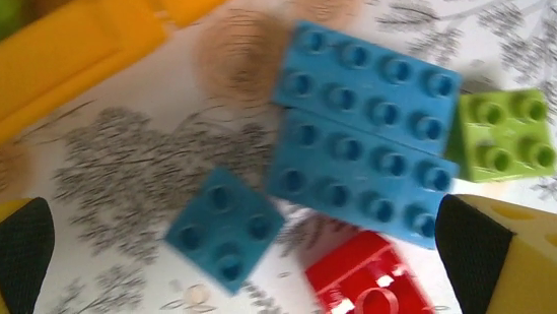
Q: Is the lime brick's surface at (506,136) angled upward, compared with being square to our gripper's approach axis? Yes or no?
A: Yes
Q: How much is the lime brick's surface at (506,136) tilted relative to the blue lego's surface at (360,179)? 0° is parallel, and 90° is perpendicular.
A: 4°
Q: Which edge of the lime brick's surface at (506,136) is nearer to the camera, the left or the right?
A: The left edge
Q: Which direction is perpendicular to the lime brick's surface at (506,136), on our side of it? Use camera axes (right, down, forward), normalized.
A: (0.08, 0.08, -0.99)
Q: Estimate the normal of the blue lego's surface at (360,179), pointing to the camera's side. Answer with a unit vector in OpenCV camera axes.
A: (0.15, 0.07, -0.99)
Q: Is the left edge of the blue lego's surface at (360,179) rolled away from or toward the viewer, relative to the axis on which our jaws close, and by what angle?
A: 3° toward the viewer
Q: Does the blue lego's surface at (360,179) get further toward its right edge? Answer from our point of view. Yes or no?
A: Yes
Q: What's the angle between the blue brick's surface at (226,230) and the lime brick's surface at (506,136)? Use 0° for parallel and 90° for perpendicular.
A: 2°
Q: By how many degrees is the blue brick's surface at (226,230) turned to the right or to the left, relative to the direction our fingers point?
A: 2° to the right
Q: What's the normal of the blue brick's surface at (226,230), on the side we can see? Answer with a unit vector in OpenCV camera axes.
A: (0.12, 0.07, -0.99)
